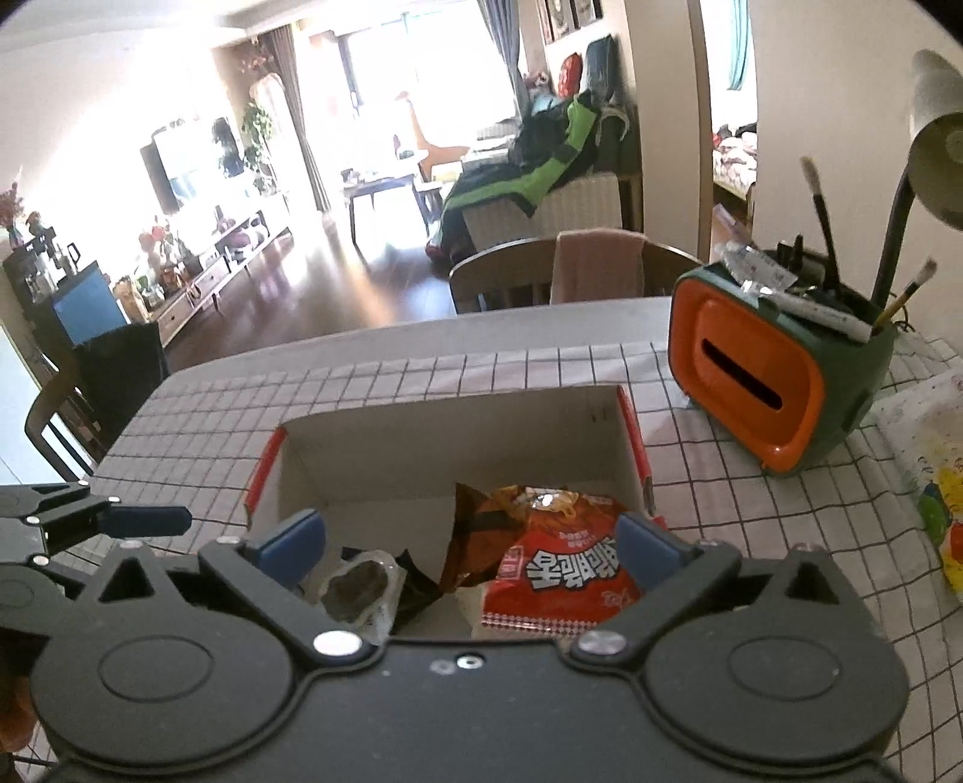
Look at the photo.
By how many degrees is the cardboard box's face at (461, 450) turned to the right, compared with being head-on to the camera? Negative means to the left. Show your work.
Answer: Normal (right, down, forward): (-0.05, 0.54, -0.84)
Result: -6
